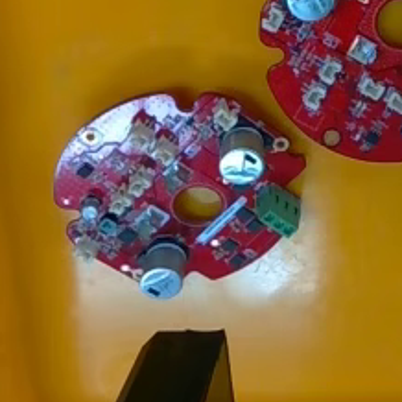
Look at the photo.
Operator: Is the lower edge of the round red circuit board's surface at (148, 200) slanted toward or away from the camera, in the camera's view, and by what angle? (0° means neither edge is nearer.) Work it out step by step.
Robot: Normal (right, down, forward): [-0.06, 0.62, -0.78]
Result: 39° away
